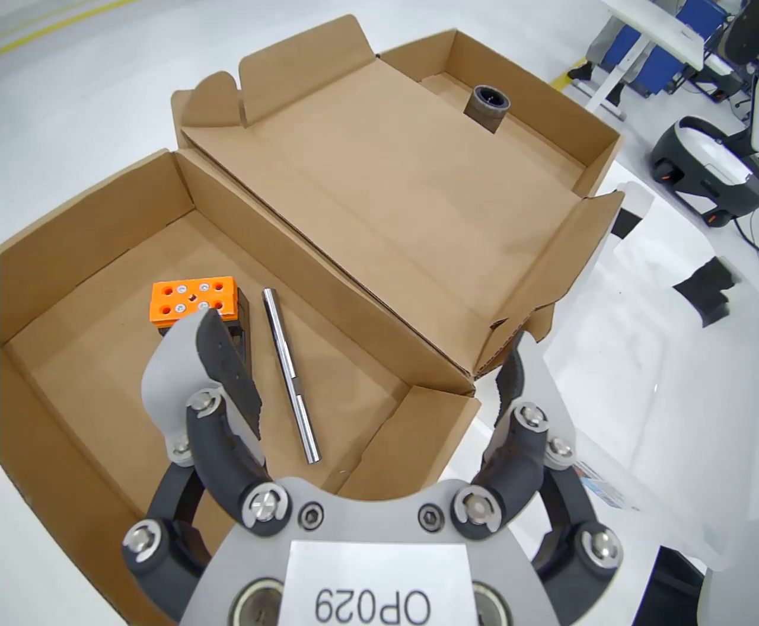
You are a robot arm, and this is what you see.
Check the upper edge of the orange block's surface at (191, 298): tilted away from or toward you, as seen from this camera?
Away.

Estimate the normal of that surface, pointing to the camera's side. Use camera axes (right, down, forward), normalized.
x=0.22, y=-0.41, z=-0.88

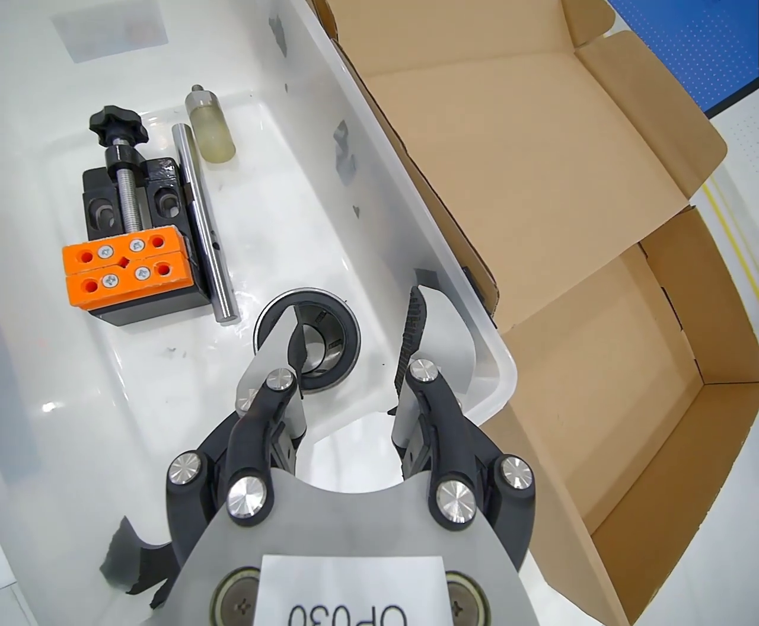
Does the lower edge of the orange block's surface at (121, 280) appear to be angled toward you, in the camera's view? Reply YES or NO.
YES

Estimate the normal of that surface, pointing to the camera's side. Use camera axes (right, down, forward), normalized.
x=0.28, y=-0.18, z=-0.94

